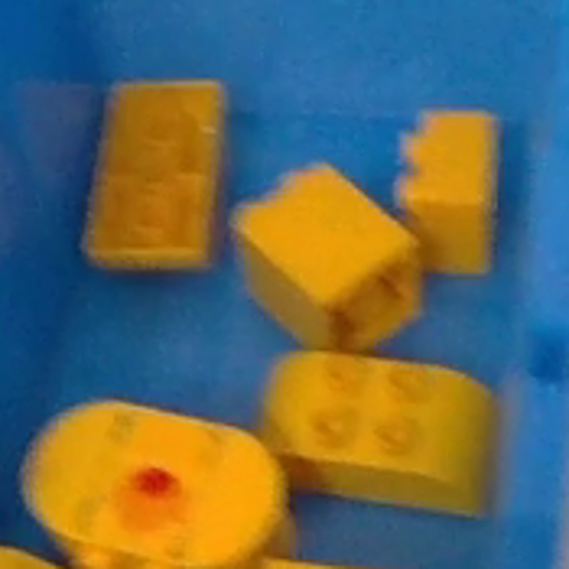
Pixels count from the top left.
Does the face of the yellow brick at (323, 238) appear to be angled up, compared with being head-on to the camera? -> yes
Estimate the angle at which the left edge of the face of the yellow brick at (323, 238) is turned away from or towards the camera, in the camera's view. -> 7 degrees away from the camera
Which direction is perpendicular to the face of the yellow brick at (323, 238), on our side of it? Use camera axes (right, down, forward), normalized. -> [-0.13, -0.58, -0.81]
